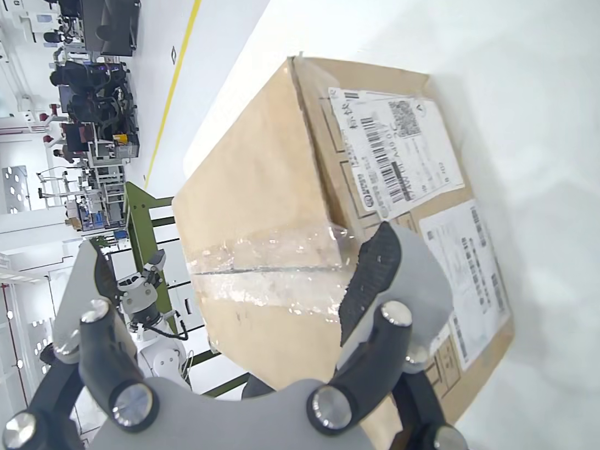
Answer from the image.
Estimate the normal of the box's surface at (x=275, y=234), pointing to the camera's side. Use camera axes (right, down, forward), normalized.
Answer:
[-0.73, 0.22, -0.65]
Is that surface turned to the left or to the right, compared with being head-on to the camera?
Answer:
left
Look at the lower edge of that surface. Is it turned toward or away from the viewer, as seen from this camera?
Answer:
away
